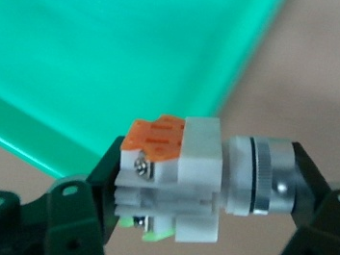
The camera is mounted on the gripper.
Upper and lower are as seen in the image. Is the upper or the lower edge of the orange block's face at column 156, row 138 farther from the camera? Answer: The upper edge.
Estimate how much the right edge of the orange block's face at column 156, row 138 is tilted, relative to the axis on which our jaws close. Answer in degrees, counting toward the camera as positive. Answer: -3
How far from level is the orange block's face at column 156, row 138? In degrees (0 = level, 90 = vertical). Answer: 88°.
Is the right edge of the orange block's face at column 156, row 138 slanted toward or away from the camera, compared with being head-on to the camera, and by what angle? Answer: 3° toward the camera.
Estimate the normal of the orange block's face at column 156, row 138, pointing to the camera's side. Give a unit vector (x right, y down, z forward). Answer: [-0.01, -0.91, -0.42]
